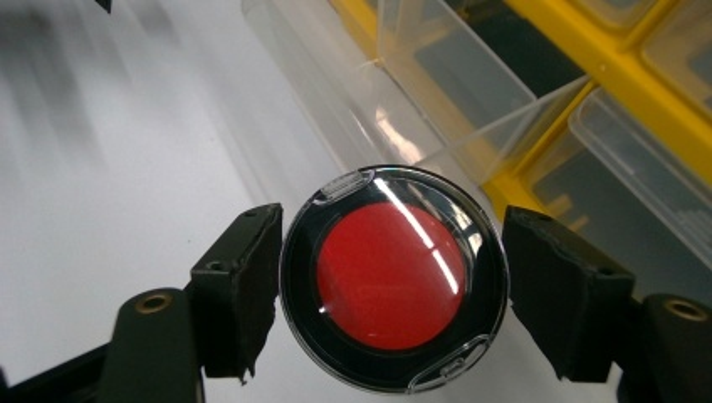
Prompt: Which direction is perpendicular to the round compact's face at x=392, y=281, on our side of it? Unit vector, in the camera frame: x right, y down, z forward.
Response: [-0.02, -0.34, -0.94]

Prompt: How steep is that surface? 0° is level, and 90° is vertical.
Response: 4°

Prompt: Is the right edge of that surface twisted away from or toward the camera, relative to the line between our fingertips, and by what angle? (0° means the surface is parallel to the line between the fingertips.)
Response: 2° toward the camera

